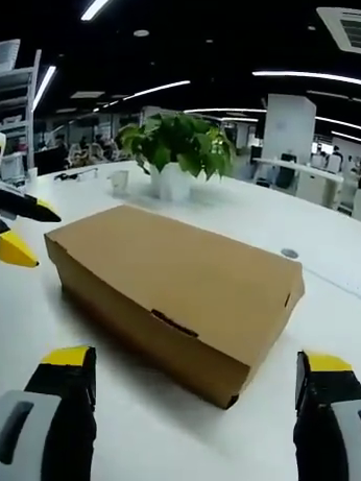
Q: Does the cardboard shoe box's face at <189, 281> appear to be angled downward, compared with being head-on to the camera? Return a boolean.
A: false
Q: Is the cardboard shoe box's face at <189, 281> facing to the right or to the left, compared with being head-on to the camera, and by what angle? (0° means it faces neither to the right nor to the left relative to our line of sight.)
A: 5 deg right
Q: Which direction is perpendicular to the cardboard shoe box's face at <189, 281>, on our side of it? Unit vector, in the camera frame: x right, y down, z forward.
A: (0.03, -0.90, -0.44)
